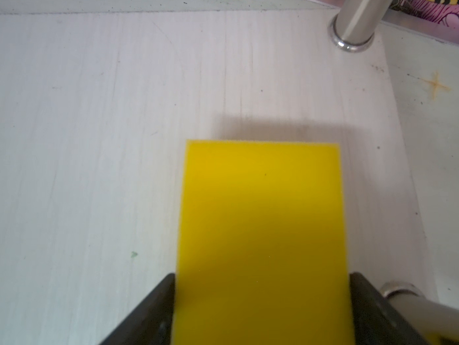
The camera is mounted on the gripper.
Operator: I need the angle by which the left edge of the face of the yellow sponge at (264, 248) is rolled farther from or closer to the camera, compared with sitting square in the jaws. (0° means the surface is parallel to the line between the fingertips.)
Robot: 3 degrees closer to the camera
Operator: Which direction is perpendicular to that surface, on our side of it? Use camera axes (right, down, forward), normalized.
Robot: (-0.09, -0.24, -0.97)
